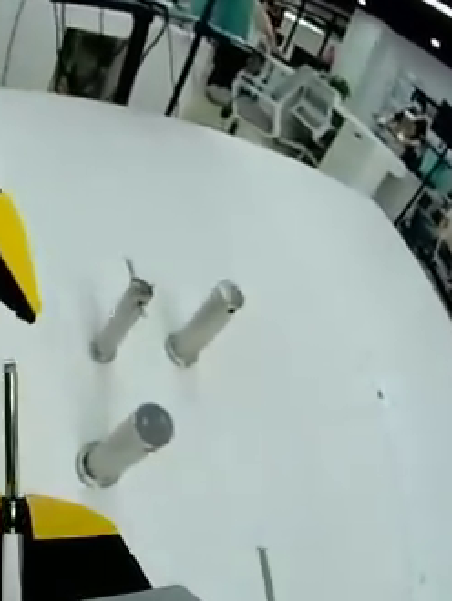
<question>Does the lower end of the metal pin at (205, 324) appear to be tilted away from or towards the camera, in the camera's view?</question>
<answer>Away from the camera</answer>
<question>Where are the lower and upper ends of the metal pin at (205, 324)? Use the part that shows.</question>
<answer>(172, 360) and (236, 287)</answer>
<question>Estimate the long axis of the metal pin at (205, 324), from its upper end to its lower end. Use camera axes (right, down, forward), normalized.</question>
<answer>[-0.55, 0.61, 0.57]</answer>
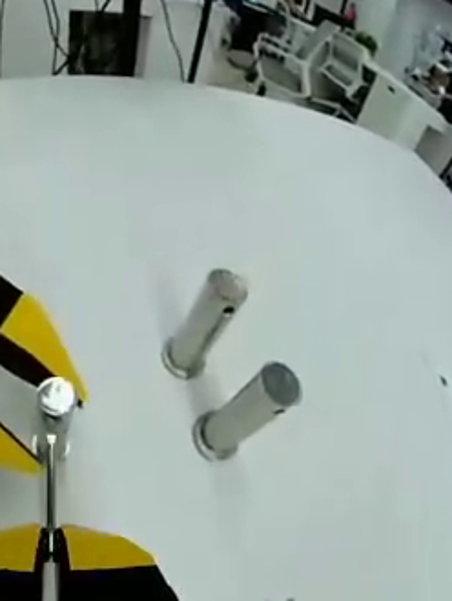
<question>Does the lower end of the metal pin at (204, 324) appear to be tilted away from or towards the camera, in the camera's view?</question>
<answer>Away from the camera</answer>
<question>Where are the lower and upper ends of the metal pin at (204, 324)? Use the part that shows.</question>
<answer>(172, 373) and (235, 274)</answer>
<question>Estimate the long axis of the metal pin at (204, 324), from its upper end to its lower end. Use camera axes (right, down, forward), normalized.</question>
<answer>[-0.41, 0.61, 0.68]</answer>
